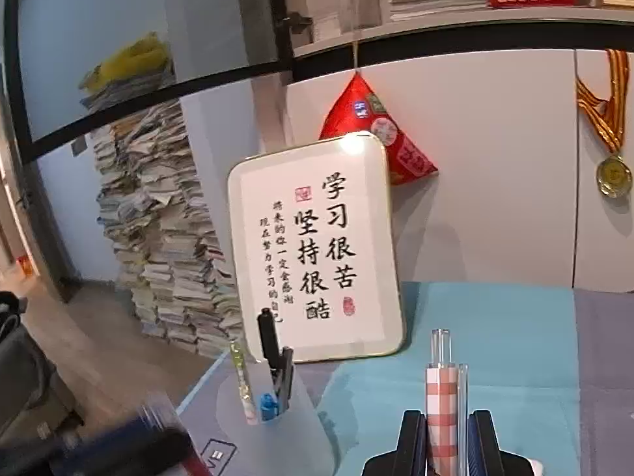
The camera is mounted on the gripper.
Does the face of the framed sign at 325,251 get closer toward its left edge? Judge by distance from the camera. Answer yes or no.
No.
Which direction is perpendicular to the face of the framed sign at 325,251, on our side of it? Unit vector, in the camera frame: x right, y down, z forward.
x=-0.33, y=-0.02, z=-0.94
